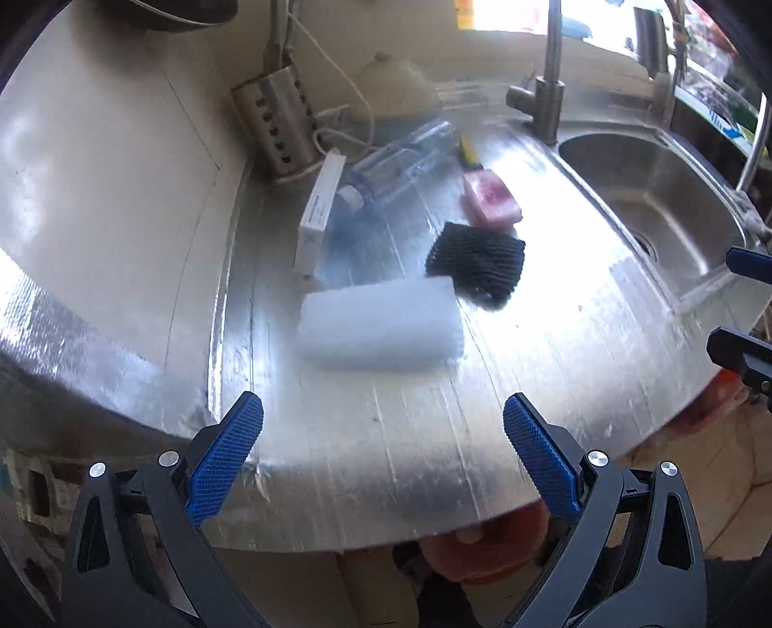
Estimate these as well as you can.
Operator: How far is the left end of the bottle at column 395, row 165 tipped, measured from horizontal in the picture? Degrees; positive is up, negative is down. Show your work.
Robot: Ends: left column 338, row 206; right column 454, row 128
Result: -34
